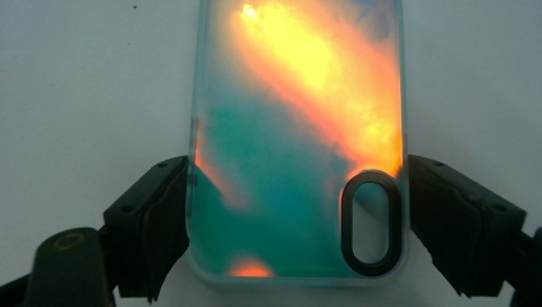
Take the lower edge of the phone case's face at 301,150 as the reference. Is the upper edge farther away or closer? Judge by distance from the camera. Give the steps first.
Normal (right, down, forward): x=0.00, y=-0.13, z=-0.99
Result: farther away
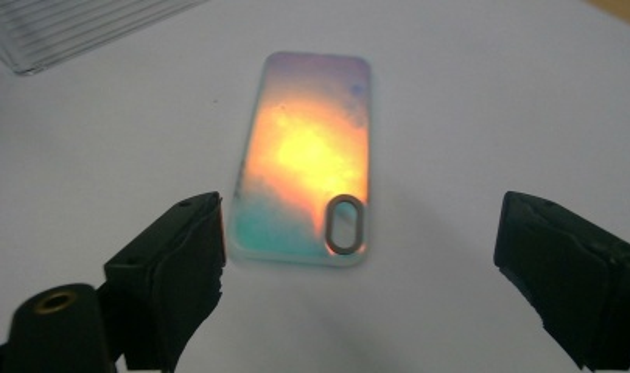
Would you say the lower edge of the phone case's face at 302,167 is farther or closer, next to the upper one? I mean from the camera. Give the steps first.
Normal (right, down, forward): x=0.02, y=-0.45, z=-0.89
Result: closer
